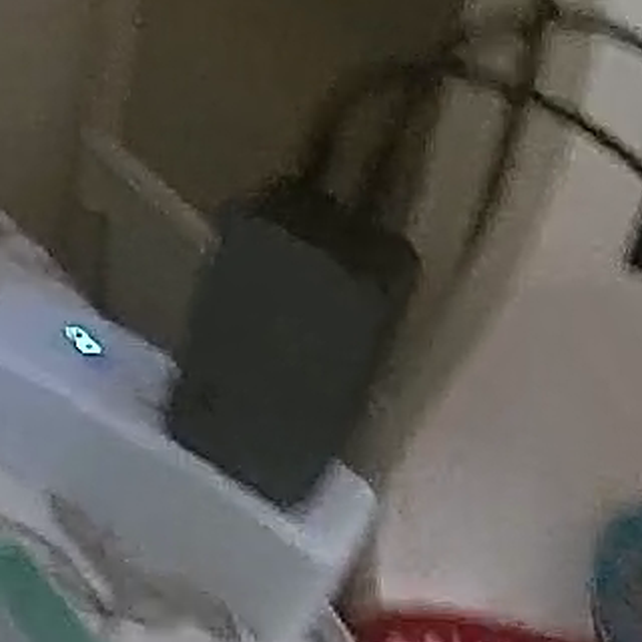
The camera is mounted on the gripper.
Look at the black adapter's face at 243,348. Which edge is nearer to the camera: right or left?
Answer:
Right
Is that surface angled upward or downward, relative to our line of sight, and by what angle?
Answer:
Down by 21 degrees
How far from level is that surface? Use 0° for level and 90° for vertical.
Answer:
88 degrees
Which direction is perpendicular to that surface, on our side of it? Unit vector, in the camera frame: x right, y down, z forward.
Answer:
[-0.25, 0.32, -0.91]
